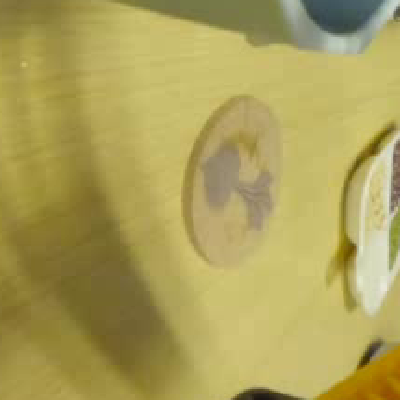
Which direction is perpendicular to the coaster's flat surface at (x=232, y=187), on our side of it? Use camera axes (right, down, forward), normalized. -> (0.83, 0.21, -0.51)
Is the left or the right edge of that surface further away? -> Right
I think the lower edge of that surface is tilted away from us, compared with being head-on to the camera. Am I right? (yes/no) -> Yes
